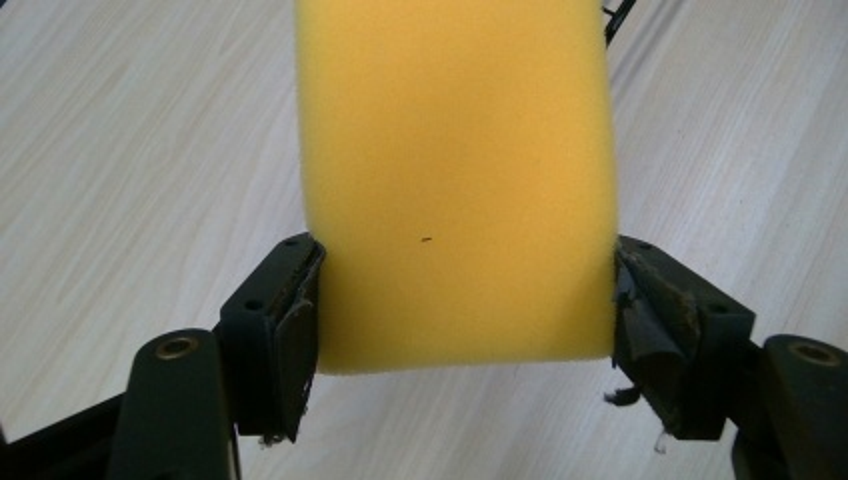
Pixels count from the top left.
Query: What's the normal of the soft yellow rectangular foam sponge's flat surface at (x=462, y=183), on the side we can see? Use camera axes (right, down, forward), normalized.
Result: [-0.05, -0.01, -1.00]
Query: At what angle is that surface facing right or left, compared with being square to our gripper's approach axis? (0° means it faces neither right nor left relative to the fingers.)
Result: left by 3 degrees
